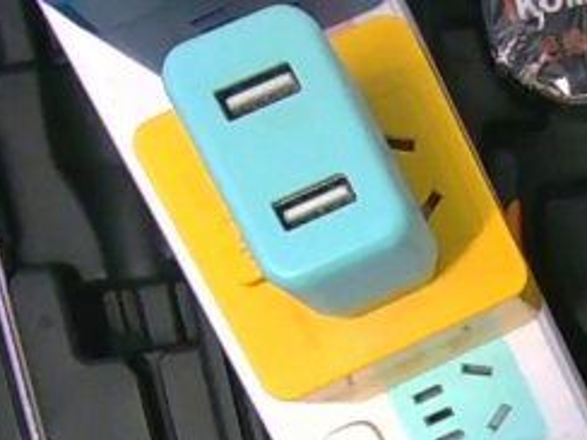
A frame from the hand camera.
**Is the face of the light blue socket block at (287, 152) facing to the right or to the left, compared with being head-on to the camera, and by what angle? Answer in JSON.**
{"direction": "left", "degrees": 14}

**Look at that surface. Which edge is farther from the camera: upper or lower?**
upper

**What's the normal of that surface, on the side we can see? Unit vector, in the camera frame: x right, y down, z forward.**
x=-0.23, y=-0.20, z=-0.95

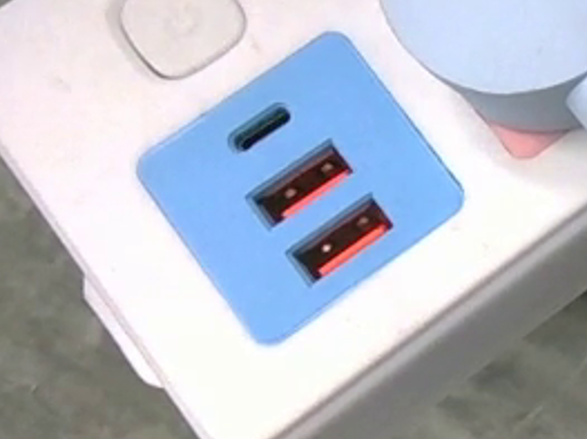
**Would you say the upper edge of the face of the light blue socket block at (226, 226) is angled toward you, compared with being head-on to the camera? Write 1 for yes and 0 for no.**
0

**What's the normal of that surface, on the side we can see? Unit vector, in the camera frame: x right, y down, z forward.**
x=-0.45, y=-0.18, z=-0.88

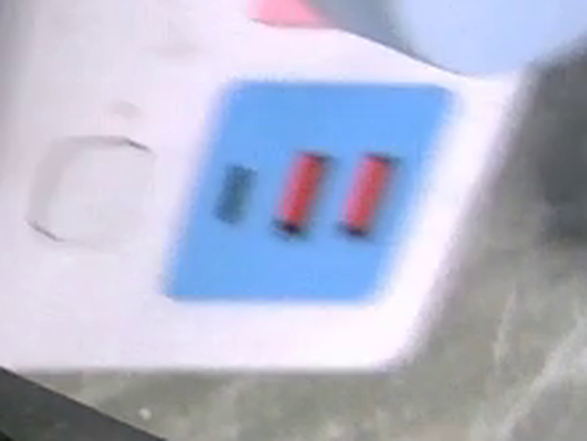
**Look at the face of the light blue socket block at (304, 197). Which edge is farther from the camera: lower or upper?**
lower

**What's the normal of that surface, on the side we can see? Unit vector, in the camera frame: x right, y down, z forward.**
x=0.57, y=0.45, z=-0.68

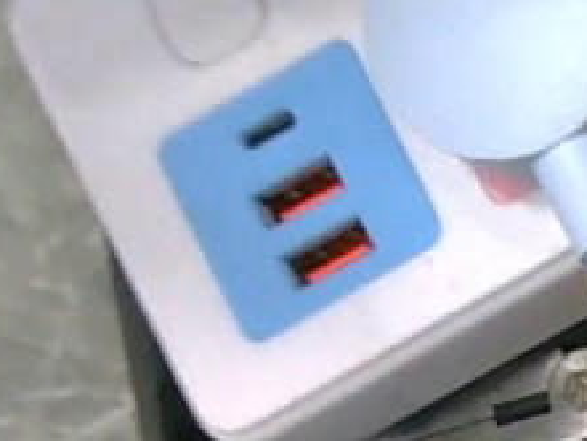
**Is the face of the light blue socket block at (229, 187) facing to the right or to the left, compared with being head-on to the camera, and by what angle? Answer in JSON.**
{"direction": "left", "degrees": 37}

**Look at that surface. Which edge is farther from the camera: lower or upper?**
upper

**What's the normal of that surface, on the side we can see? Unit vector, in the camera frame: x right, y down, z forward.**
x=-0.55, y=-0.21, z=-0.81

